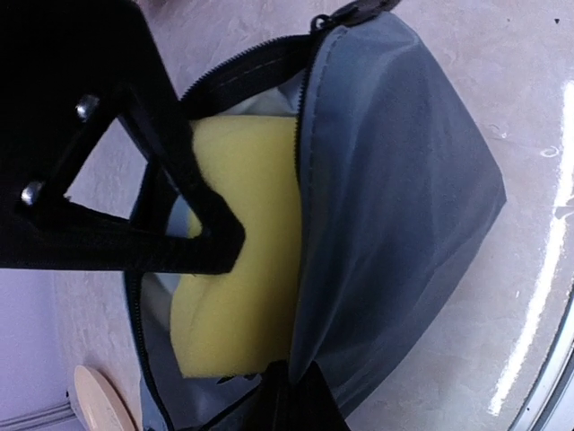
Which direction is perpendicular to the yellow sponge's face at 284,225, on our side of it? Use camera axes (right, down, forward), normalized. (0.37, 0.14, -0.92)
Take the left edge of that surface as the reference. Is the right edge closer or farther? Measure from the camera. farther
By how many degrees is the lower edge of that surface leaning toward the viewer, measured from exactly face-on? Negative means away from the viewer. -11
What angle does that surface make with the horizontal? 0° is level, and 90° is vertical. 56°
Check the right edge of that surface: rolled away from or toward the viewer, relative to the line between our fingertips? away
